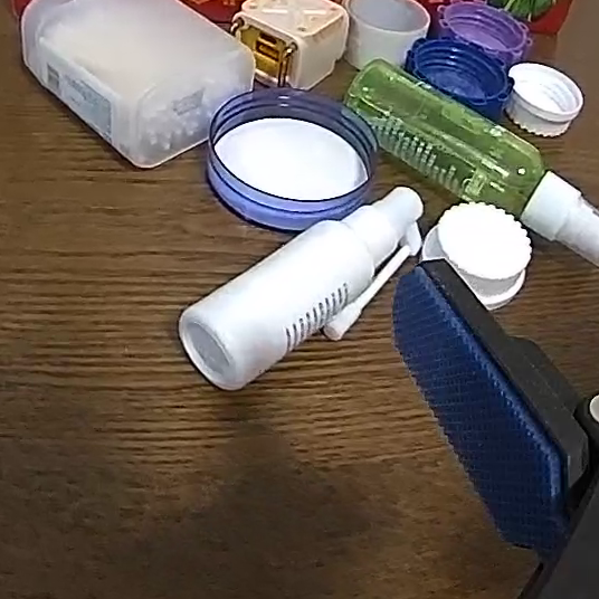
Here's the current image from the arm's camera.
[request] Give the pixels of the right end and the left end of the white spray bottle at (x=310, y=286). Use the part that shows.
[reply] (x=424, y=204) and (x=191, y=362)
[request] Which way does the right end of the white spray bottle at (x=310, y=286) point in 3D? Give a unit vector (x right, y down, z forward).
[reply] (0.67, -0.45, 0.60)
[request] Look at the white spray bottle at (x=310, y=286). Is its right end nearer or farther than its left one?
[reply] Farther
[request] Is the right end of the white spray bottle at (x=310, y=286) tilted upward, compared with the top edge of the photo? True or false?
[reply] True
